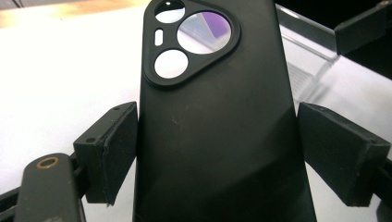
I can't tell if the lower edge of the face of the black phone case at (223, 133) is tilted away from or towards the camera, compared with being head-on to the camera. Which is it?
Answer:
towards
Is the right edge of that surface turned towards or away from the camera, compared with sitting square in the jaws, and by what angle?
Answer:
3° towards
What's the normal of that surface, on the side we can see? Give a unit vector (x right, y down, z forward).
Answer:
x=-0.05, y=-0.33, z=-0.94
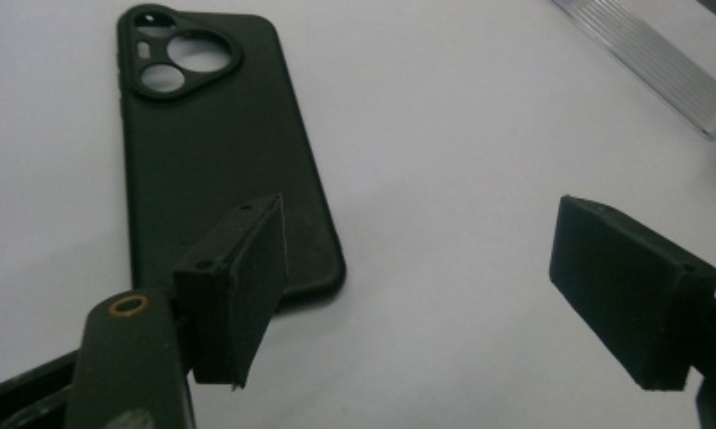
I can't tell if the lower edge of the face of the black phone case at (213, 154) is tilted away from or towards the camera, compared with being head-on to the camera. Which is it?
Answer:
towards
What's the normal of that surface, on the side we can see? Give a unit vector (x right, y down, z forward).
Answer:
x=0.24, y=-0.46, z=-0.86
